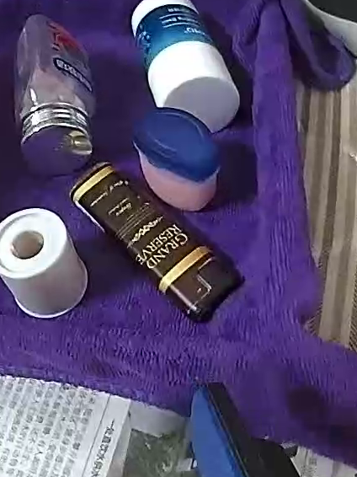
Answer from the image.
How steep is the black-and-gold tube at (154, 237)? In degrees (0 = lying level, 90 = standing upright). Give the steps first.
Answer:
Ends: right (223, 304); left (85, 172)
Axis, left to right (right, down, forward): [0.66, 0.61, -0.44]
Up: [-0.06, -0.55, -0.84]
Result: 0°.
